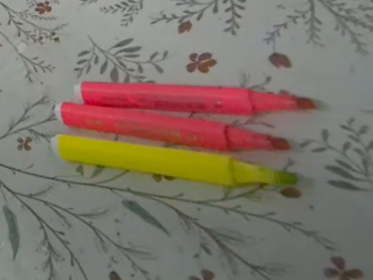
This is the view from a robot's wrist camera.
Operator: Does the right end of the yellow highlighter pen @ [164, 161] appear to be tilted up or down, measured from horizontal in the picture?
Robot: down
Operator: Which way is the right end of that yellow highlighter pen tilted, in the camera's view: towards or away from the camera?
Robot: towards
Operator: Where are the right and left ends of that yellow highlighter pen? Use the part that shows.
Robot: [297, 180] and [55, 146]
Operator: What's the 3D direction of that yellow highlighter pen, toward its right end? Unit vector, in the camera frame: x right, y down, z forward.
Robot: x=0.96, y=0.00, z=-0.28
